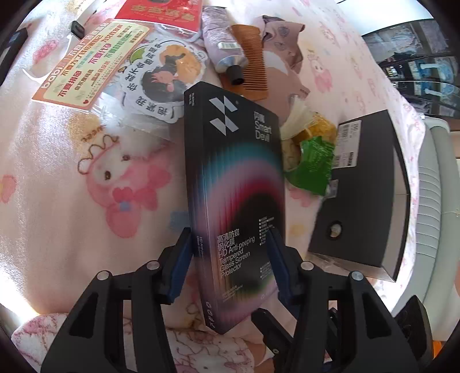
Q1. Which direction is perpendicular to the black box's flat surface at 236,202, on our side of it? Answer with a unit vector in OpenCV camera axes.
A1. [0.69, -0.02, -0.73]

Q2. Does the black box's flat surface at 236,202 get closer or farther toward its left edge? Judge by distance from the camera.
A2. Closer

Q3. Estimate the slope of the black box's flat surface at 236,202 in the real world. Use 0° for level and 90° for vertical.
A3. 12°

